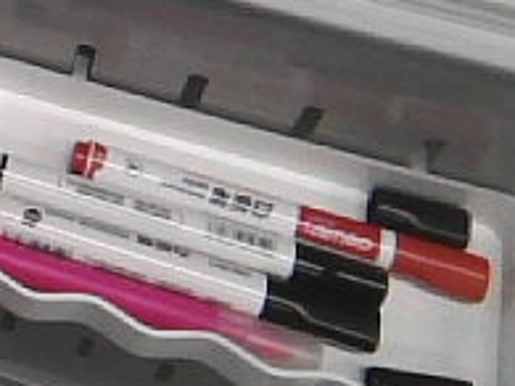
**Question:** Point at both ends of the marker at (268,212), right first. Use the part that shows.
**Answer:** (490,278) and (71,153)

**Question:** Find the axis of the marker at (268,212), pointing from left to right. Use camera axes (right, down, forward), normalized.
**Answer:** [0.94, 0.25, 0.21]

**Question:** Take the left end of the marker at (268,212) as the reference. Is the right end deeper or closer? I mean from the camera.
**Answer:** deeper

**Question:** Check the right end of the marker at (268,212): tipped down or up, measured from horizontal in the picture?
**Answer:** down

